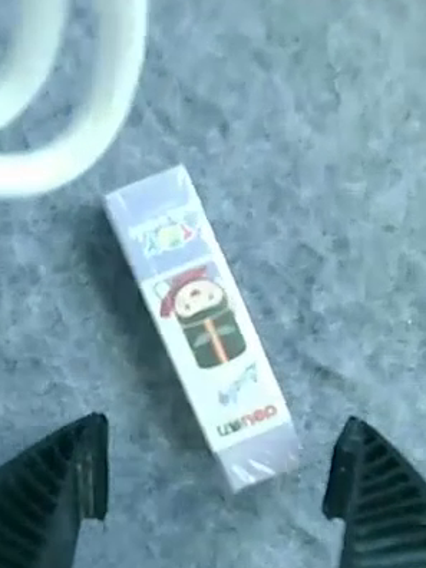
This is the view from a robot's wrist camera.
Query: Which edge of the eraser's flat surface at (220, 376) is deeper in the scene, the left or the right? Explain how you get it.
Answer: Normal (right, down, forward): [0.16, 0.04, -0.99]
Result: the right edge
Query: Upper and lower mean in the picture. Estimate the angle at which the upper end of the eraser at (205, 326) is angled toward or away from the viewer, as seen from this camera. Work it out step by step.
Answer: Ends: upper (145, 178); lower (266, 479)
Axis, lower to upper (right, down, forward): [-0.37, -0.93, -0.07]
Result: toward the viewer by 8 deg
